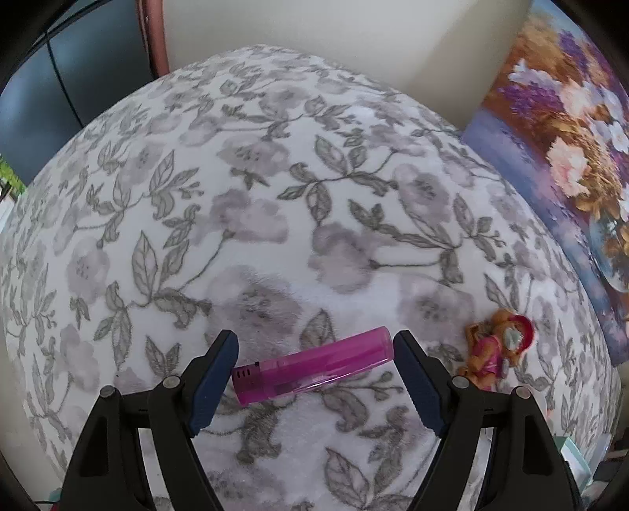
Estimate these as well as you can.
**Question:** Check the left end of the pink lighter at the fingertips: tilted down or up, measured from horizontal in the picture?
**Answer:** down

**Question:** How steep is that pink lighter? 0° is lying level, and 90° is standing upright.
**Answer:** 1°

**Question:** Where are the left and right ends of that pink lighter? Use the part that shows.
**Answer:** (234,388) and (391,340)

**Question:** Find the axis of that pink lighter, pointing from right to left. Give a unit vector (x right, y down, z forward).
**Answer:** x=-0.95, y=0.23, z=-0.22

